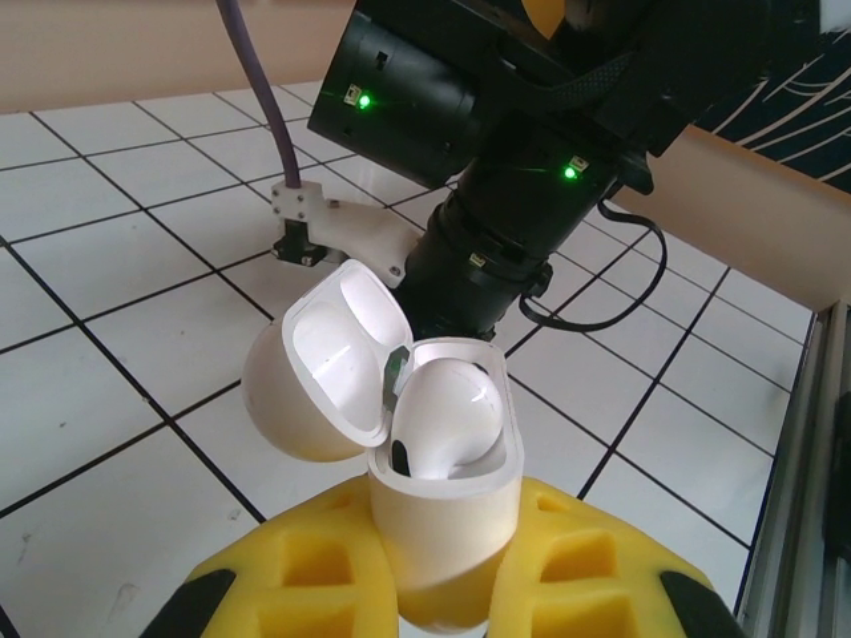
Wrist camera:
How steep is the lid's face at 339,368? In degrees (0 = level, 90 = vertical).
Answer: 40°
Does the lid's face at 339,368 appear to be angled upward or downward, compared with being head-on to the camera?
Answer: upward
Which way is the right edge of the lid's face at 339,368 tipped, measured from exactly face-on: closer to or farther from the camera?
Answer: farther from the camera
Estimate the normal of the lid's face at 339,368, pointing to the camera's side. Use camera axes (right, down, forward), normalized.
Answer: [0.80, -0.52, -0.31]
